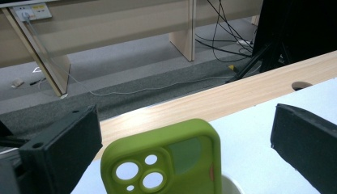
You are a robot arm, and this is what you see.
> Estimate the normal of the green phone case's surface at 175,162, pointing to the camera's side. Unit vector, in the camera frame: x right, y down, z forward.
[0.28, 0.32, -0.91]
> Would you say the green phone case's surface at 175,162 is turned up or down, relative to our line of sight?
down
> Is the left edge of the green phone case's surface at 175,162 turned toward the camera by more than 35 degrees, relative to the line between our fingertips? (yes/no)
no
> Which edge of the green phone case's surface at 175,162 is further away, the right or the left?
right
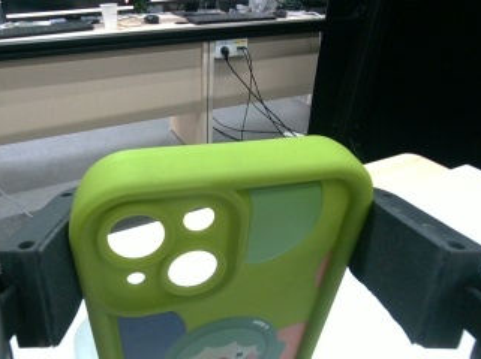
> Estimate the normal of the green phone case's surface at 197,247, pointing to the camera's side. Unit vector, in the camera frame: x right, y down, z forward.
[0.29, 0.47, -0.83]
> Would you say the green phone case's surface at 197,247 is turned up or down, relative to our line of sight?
down
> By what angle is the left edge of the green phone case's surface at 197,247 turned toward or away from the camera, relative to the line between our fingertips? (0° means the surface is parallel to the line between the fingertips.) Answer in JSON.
{"direction": "toward", "degrees": 10}
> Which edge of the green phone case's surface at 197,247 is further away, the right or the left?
right
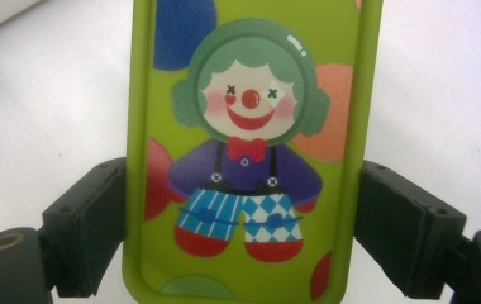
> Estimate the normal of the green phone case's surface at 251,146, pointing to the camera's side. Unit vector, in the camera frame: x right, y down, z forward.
[0.06, 0.09, -0.99]
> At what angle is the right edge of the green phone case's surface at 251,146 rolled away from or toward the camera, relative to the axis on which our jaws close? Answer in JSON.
{"direction": "toward", "degrees": 3}
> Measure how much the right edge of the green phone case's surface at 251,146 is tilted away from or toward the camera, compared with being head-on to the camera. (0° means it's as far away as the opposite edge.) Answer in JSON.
{"direction": "away", "degrees": 5}
